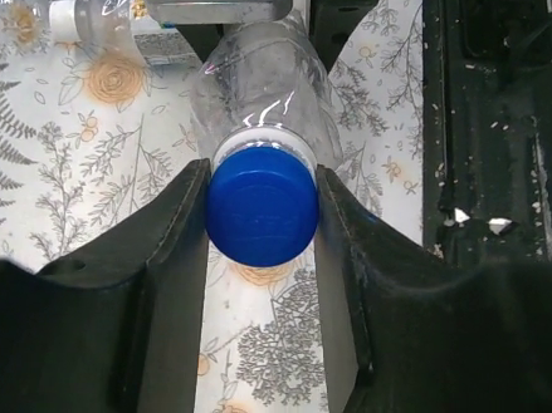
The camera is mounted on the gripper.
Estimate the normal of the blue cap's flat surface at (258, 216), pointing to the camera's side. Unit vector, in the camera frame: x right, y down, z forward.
x=0.02, y=0.44, z=-0.90

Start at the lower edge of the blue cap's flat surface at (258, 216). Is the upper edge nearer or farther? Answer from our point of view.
Nearer

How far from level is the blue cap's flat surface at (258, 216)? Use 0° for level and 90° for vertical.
37°

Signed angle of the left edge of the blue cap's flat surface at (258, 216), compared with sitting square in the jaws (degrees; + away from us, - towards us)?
-1

